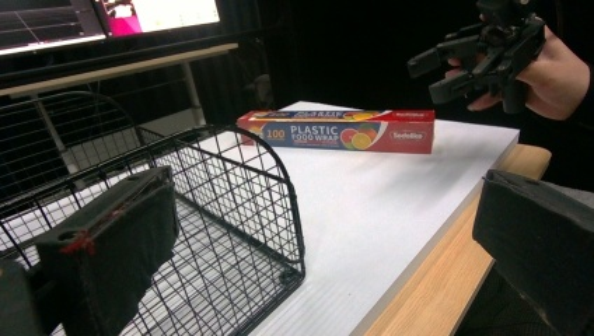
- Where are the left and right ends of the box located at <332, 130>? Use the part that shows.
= <237, 128> and <433, 132>
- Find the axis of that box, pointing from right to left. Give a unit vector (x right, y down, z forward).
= [-0.91, -0.07, 0.41]
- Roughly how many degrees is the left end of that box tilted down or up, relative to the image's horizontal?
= Up by 1°.
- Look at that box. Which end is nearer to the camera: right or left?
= Right.
